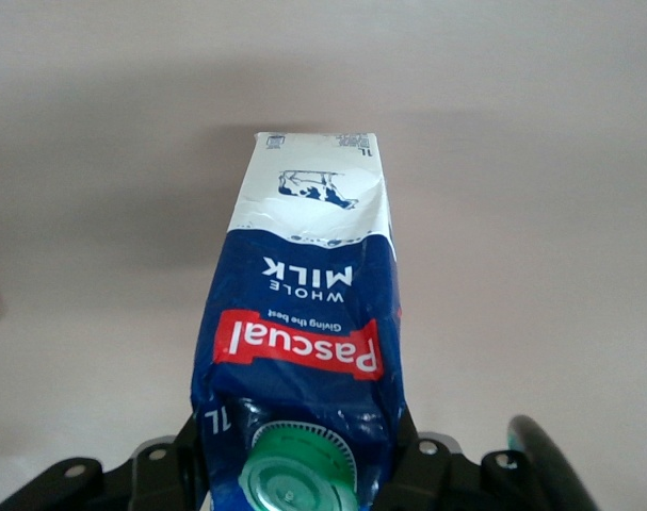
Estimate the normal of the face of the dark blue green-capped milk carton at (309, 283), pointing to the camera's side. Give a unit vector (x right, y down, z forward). (0.08, -0.78, -0.63)
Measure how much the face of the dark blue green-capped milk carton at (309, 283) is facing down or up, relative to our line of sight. up by 47°
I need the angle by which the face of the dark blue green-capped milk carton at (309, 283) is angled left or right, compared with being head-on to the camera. right by 5°
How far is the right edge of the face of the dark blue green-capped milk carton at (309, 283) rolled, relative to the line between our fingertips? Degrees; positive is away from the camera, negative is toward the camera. 5
